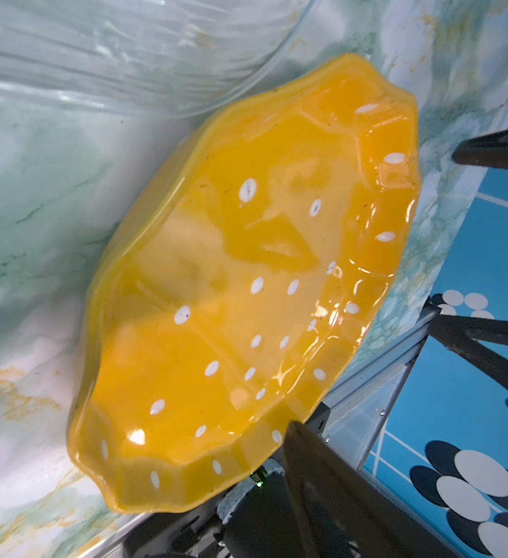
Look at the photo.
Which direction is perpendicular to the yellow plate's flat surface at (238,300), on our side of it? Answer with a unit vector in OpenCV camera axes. (0.72, 0.44, -0.53)
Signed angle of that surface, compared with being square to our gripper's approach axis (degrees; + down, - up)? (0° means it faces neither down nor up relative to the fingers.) 1
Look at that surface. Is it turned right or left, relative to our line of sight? right
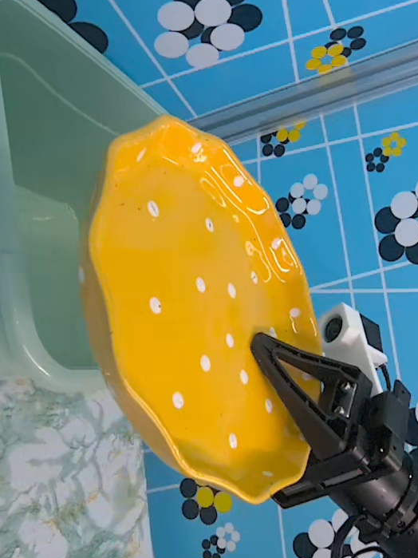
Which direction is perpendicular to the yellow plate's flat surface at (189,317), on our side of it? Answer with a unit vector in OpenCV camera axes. (0.72, -0.28, -0.63)
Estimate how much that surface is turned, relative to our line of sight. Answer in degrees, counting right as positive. 46
